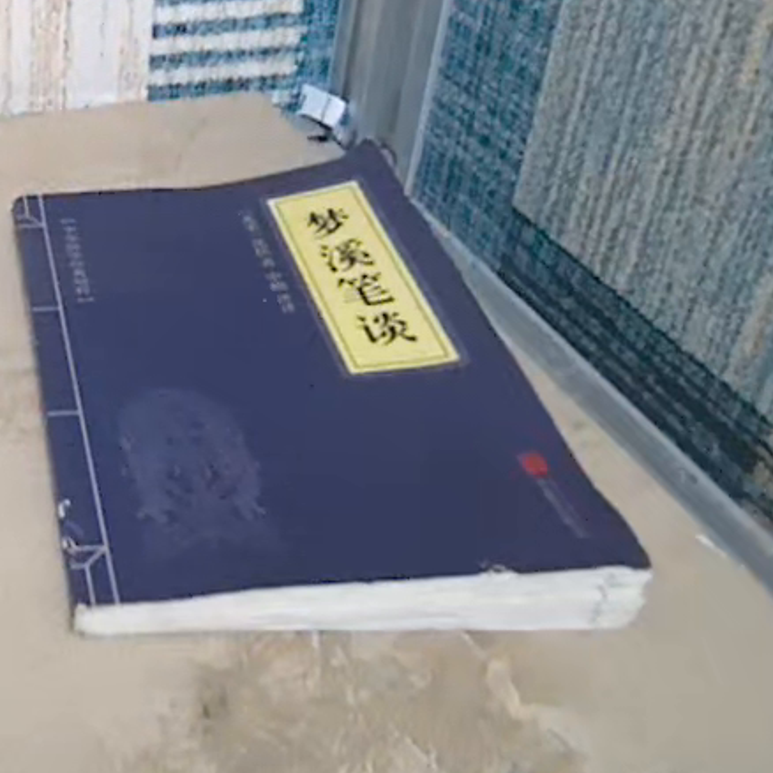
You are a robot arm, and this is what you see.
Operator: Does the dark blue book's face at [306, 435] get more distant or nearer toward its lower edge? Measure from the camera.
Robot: nearer
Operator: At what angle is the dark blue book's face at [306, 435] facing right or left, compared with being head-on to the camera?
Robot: right by 8°
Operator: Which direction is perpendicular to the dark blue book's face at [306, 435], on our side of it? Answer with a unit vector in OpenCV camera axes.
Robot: x=0.12, y=-0.80, z=-0.59
